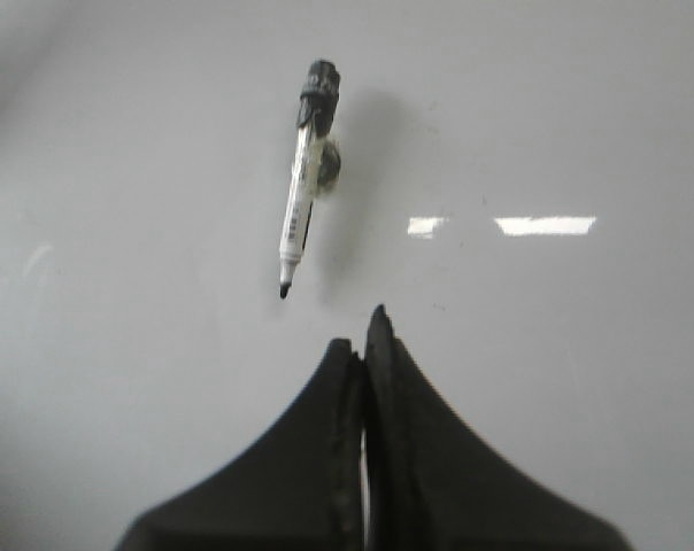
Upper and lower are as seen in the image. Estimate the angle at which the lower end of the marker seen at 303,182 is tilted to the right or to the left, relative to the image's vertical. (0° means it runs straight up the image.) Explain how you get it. Ends: lower 281,297; upper 326,60
Result: Left by 11°.
